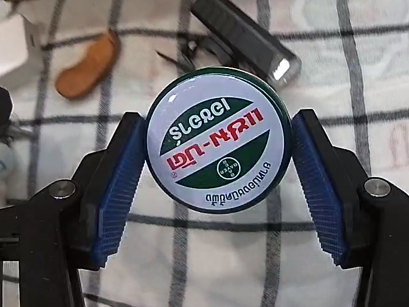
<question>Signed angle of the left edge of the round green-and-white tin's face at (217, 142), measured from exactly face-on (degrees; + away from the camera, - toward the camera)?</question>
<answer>8</answer>
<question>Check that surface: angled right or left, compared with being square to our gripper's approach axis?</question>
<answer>left</answer>
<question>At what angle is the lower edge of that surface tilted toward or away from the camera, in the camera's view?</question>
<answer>7° away</answer>
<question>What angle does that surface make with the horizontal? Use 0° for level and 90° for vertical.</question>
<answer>16°</answer>
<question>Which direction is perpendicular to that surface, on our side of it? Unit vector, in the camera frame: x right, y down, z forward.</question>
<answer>[-0.17, 0.15, -0.97]</answer>
